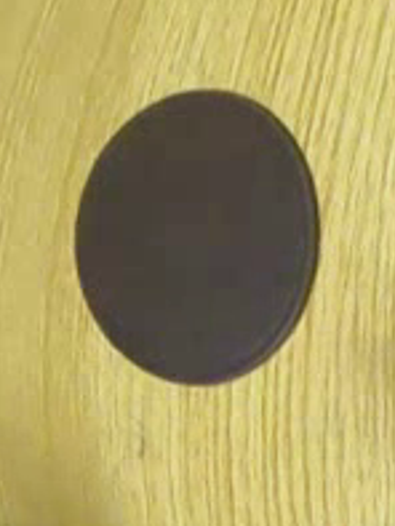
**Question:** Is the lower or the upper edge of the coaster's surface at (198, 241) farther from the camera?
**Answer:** upper

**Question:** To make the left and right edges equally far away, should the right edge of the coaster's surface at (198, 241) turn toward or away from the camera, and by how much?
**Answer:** turn it 39 degrees away from the camera

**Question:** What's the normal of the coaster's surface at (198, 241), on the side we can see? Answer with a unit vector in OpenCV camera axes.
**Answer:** (-0.63, -0.11, -0.77)

